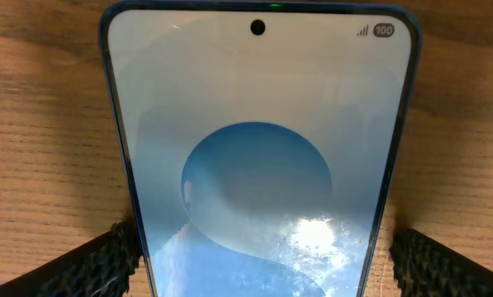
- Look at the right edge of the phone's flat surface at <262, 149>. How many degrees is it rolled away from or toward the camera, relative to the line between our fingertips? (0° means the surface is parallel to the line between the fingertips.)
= 1 degree toward
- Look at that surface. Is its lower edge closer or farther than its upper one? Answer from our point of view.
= farther
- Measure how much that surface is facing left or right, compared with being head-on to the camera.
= 2 degrees left
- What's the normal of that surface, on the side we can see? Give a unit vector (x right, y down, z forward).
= [-0.09, 0.39, -0.92]
